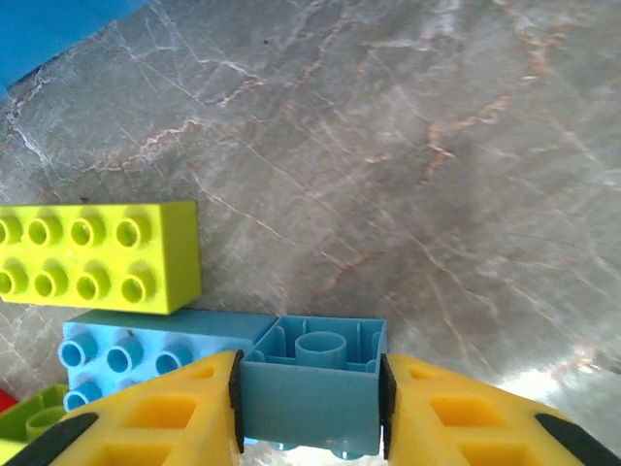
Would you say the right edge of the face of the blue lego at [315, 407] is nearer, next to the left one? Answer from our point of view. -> Yes.
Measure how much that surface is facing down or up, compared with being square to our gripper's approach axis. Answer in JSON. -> {"direction": "up", "degrees": 21}
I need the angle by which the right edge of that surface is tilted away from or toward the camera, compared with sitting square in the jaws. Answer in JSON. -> {"direction": "toward", "degrees": 12}
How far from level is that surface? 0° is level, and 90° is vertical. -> 4 deg.
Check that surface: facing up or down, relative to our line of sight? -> Down.
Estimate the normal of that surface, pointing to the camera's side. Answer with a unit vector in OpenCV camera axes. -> (-0.21, 0.09, -0.97)
